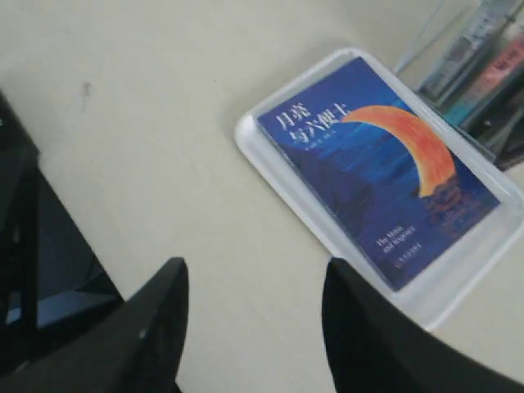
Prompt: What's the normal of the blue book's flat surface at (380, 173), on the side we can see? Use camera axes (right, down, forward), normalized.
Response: (0.06, -0.36, -0.93)

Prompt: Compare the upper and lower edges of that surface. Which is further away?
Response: Upper

